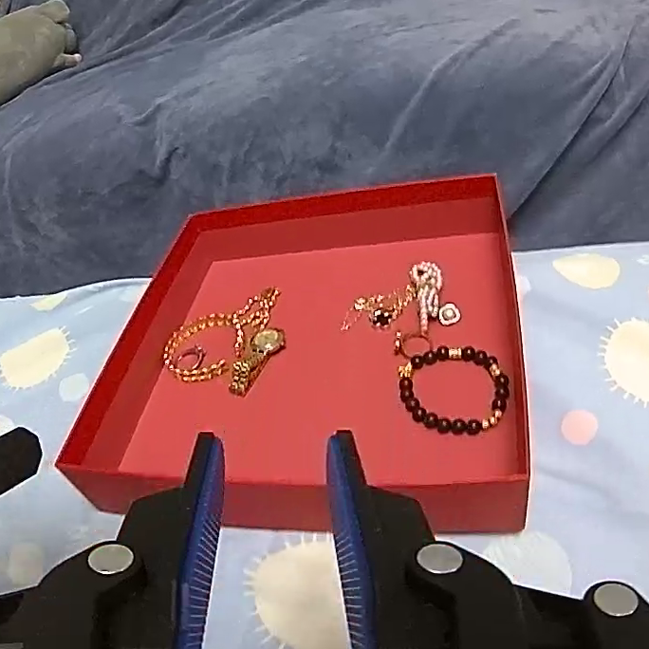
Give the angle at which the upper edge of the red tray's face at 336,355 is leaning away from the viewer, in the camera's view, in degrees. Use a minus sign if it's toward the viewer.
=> 43
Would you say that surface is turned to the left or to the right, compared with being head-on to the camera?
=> Left
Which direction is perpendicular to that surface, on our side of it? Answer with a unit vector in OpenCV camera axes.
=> (-0.24, -0.70, -0.67)
